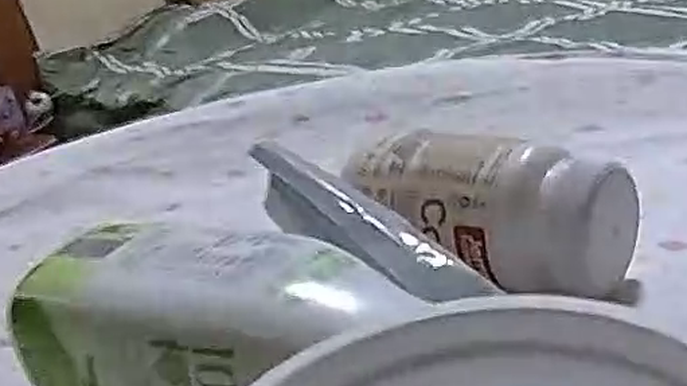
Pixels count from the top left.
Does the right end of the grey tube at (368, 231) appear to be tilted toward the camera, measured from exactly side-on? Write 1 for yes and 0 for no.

1

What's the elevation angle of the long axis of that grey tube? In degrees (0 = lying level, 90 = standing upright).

11°

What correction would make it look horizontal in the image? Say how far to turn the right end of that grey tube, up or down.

turn it 31° up

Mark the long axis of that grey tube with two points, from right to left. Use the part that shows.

(489, 307) and (244, 160)

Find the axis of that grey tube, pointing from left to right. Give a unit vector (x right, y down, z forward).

[0.58, 0.34, -0.74]

